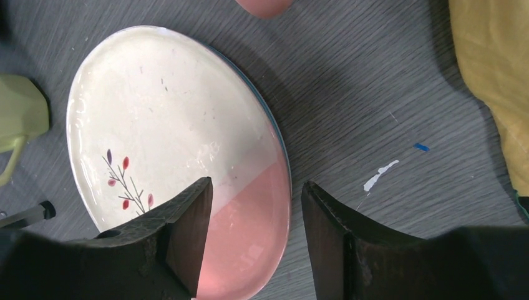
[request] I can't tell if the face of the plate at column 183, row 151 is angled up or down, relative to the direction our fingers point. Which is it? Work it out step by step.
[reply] Normal (right, down, forward): (-0.43, 0.25, -0.87)
Fingers: (-0.01, -0.76, 0.65)
Result: Up.
